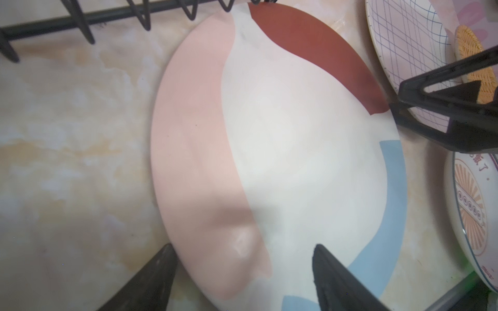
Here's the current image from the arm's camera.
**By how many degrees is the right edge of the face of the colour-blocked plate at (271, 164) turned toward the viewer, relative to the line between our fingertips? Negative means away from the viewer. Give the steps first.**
Normal (right, down, forward): (0.41, -0.18, -0.89)
Line between the fingertips: (1.00, 0.00, 0.05)
Result: -22

